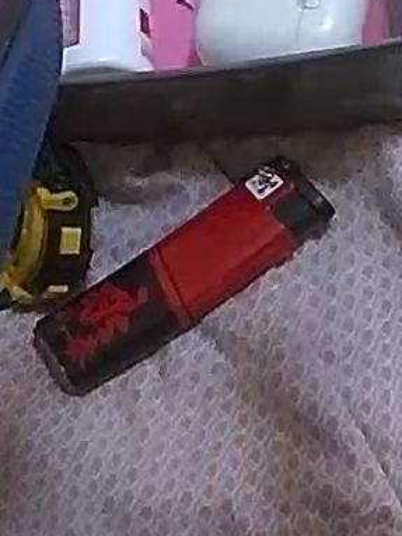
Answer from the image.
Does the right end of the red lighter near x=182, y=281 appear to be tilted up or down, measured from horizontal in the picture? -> up
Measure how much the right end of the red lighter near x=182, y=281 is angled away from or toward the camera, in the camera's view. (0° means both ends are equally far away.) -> toward by 3 deg
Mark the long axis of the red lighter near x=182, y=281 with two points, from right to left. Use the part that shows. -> x=312, y=183 and x=47, y=371
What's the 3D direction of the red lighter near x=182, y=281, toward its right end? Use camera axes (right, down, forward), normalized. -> (0.79, -0.61, -0.02)
